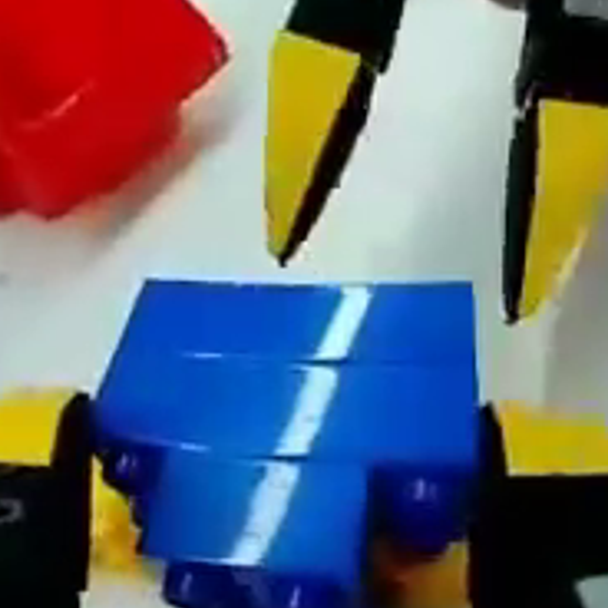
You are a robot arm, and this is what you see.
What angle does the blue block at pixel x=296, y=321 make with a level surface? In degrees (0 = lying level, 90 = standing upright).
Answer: 5°
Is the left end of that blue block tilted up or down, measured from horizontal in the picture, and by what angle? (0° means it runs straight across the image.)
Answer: 2° up
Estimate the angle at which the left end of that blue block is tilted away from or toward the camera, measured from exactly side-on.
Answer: 6° away
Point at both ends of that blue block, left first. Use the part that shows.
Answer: x=119, y=311 and x=474, y=321
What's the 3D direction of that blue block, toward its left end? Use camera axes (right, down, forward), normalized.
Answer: x=-1.00, y=-0.03, z=0.09
